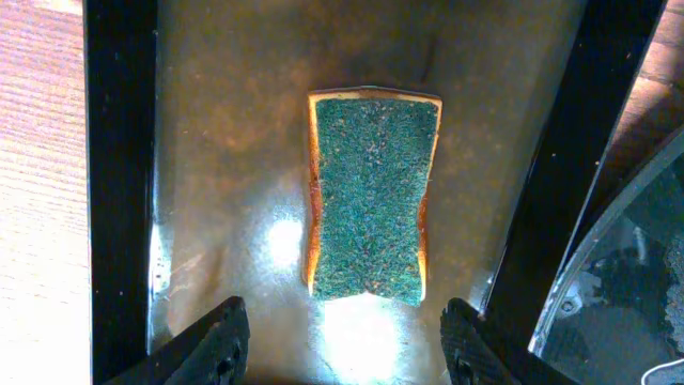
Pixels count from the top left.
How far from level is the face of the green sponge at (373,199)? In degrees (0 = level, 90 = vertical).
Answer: 3 deg
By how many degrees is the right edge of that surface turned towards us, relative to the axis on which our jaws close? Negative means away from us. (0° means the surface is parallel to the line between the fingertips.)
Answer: 0
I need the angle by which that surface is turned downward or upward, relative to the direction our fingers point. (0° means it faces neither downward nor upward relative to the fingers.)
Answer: 13 deg up
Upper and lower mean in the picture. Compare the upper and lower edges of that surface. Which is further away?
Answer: Lower
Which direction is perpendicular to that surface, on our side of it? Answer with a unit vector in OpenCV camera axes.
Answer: [-0.01, 0.23, -0.97]
